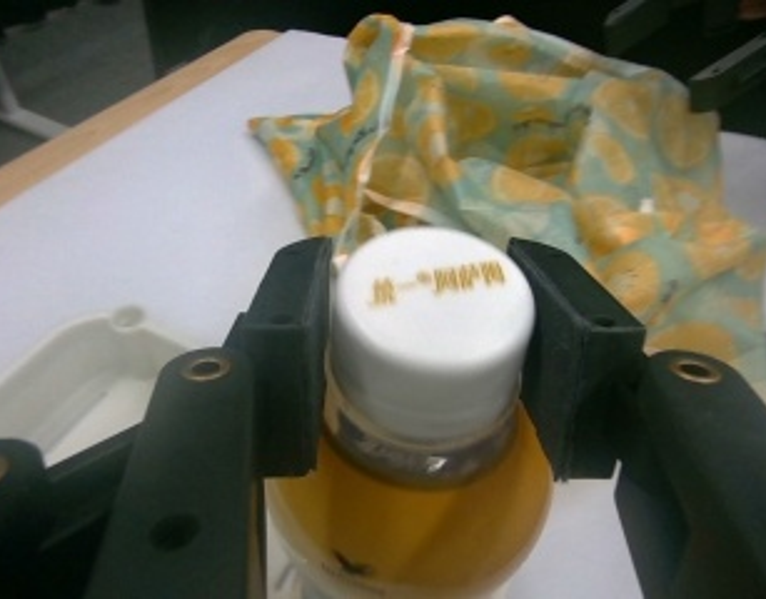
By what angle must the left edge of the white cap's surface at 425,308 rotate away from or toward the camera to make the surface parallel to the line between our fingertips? 0 degrees
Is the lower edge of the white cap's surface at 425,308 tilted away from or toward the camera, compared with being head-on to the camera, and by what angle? 44 degrees toward the camera
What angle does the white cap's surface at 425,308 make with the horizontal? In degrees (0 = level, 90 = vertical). 3 degrees
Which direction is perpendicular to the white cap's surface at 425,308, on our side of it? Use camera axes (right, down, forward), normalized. [0.01, -0.70, -0.71]
